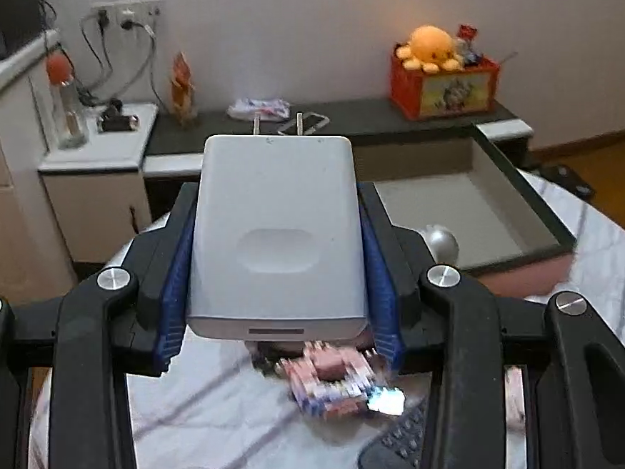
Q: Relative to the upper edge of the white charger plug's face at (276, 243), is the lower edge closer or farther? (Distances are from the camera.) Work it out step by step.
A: Normal (right, down, forward): [0.06, -0.39, -0.92]
Result: Closer.
